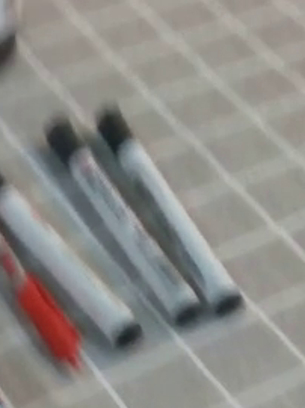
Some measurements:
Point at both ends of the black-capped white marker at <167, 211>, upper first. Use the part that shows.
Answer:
<104, 109> and <230, 313>
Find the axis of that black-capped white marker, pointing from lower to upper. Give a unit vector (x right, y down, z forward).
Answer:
x=-0.44, y=-0.70, z=0.56
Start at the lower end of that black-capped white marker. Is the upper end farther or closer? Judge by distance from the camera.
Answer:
Farther
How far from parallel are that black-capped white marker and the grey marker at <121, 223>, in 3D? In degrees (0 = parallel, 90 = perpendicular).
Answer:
4 degrees
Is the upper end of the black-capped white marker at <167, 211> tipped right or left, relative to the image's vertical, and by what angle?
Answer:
Left by 32 degrees
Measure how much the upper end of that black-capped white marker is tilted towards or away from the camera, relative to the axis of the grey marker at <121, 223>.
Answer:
Away by 1 degree
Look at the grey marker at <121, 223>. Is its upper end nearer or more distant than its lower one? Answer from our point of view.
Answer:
More distant
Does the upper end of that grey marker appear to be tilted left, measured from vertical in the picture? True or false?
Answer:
True
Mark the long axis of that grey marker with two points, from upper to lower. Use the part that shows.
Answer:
<52, 123> and <190, 321>
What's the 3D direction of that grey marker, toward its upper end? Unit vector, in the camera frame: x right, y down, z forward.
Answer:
x=-0.50, y=-0.68, z=0.54
